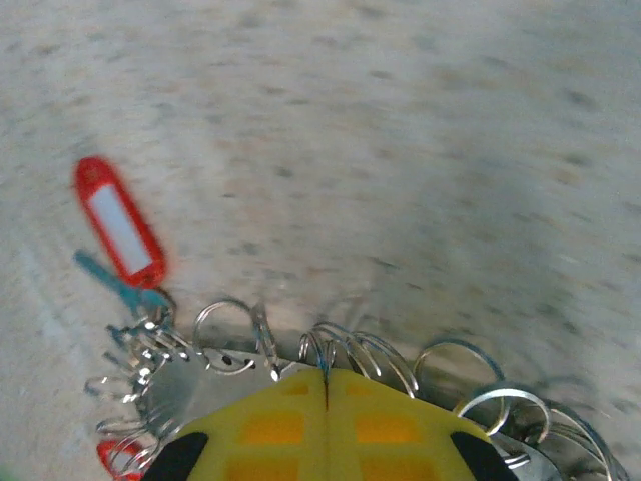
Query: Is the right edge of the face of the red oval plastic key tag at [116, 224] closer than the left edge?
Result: Yep
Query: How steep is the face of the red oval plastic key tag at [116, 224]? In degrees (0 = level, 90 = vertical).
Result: 1 deg
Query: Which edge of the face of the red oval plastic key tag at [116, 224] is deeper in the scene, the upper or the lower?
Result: Lower
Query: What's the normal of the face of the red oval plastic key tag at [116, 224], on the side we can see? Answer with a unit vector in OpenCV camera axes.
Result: [-0.44, 0.32, -0.84]
